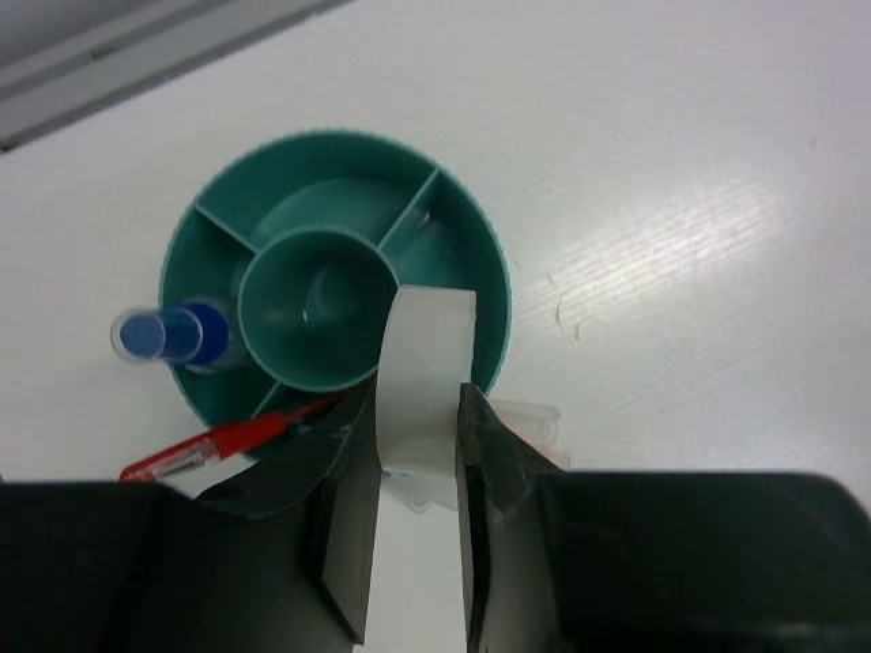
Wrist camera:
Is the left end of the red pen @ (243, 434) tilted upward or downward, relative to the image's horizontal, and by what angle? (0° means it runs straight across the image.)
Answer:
21° down
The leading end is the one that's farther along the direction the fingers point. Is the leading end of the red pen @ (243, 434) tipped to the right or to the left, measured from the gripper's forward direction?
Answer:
Right
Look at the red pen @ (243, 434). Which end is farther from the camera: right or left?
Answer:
Right
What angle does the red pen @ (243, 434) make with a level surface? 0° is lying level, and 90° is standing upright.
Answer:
45°
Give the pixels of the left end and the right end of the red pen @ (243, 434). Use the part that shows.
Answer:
(119, 481) and (349, 392)
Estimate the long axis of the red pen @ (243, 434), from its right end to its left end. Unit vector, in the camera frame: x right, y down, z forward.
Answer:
(-0.69, 0.23, -0.69)
